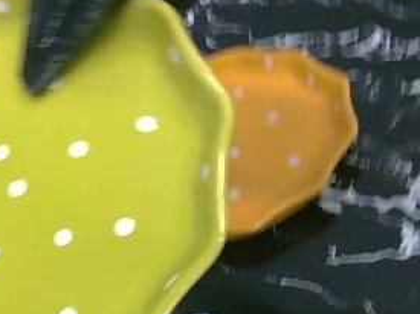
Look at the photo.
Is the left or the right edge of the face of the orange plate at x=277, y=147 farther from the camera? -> The left edge
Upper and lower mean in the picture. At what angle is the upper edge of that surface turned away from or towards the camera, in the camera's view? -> Away from the camera by 42 degrees
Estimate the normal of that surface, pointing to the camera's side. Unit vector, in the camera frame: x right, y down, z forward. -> [-0.27, -0.65, -0.71]
